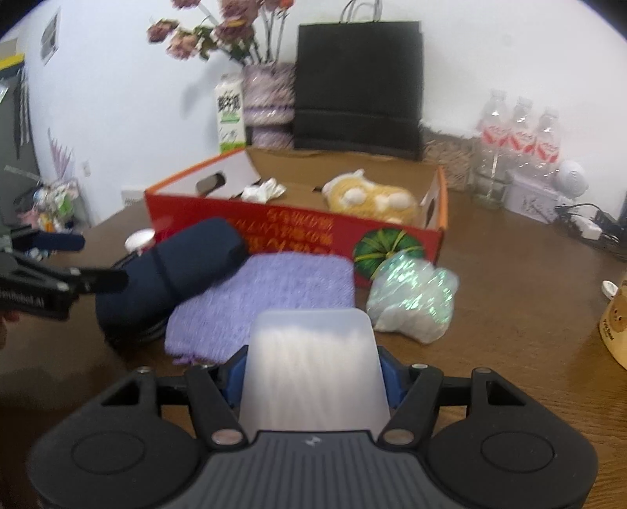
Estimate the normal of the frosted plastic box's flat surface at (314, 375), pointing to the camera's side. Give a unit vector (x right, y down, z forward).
(0.01, -0.79, -0.61)
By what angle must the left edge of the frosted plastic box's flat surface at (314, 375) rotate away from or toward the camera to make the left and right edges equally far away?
Turn it 1 degree away from the camera
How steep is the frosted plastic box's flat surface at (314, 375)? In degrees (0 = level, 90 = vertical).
6 degrees
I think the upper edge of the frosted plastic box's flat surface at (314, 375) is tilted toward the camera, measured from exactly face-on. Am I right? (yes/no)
No
